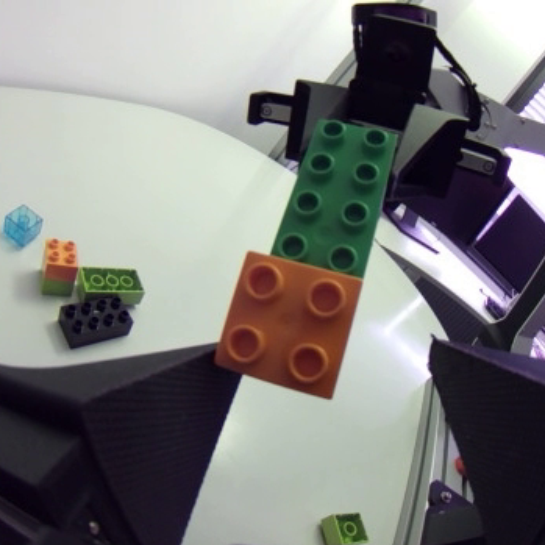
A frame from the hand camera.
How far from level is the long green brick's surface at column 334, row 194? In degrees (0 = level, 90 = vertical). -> 58°.
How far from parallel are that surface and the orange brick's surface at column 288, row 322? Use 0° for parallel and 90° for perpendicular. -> 6°.
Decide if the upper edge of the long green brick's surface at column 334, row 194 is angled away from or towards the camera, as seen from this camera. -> Away from the camera.
